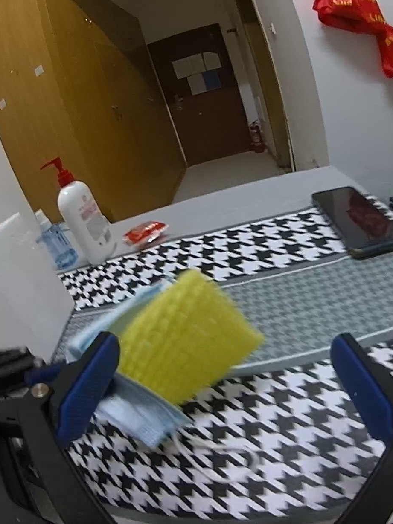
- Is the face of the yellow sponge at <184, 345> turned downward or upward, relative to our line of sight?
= Down
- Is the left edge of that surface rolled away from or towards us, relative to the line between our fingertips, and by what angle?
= Towards by 15°
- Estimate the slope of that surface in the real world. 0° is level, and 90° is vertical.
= 71°
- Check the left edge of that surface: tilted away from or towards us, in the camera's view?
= Towards
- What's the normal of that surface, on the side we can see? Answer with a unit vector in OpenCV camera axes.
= [0.16, 0.20, -0.97]
